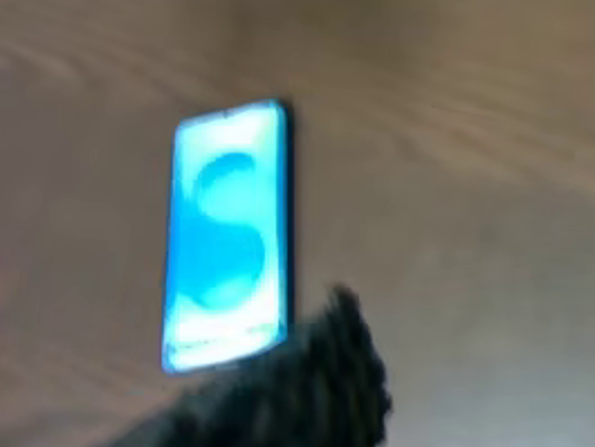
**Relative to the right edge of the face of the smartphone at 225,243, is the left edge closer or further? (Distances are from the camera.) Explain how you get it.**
Normal (right, down, forward): [-0.57, -0.18, -0.80]
Result: further

